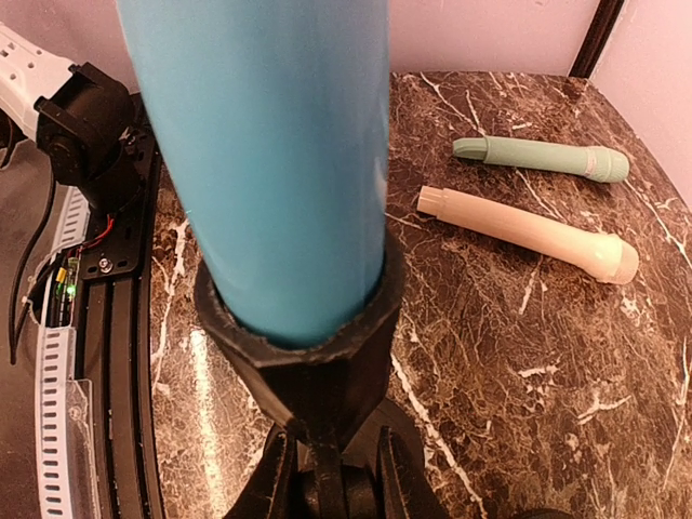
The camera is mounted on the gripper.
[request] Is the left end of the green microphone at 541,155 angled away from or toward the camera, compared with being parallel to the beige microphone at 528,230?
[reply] Toward
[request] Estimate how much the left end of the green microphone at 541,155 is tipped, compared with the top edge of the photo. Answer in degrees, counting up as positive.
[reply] 7
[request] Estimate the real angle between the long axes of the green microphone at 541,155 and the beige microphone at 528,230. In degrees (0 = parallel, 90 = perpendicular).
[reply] 17°
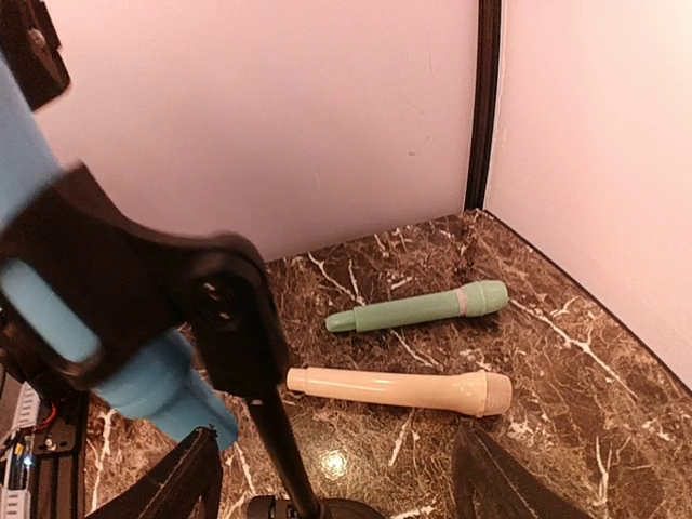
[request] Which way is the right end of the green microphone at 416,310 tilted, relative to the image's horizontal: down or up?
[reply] Up
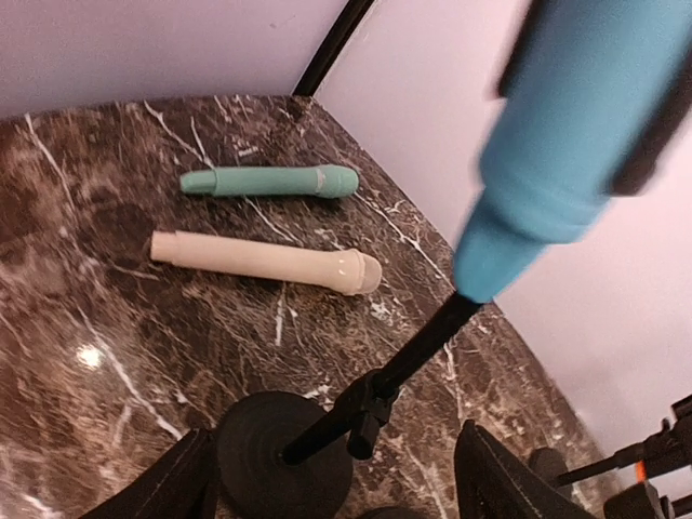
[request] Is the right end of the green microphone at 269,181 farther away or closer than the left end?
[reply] Farther away
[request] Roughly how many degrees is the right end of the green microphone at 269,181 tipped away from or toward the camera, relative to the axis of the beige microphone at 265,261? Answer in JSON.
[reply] {"direction": "away", "degrees": 13}
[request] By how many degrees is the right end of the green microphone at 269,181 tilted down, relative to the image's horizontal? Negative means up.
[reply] 0
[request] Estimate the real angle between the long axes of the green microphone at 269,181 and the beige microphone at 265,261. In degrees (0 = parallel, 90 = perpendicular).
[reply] 17°
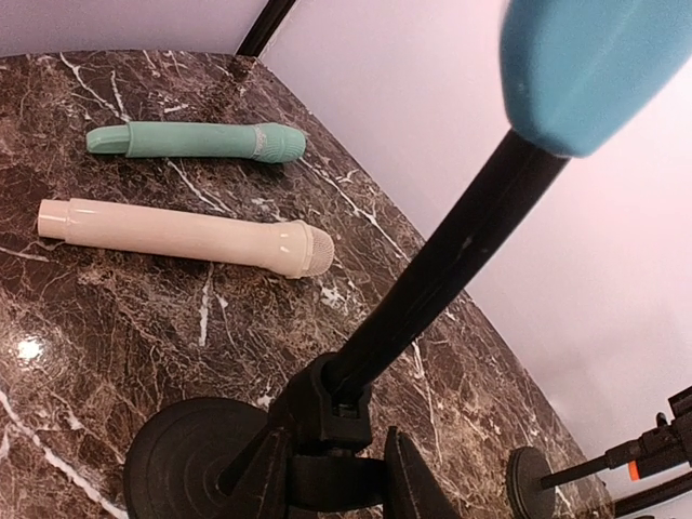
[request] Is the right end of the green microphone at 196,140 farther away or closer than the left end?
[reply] Farther away
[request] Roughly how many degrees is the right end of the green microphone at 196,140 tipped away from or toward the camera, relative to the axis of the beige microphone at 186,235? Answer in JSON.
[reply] {"direction": "away", "degrees": 13}
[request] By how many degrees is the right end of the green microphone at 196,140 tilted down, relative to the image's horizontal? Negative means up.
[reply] 3
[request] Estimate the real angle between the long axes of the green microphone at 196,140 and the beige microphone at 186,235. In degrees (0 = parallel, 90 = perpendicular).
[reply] 16°
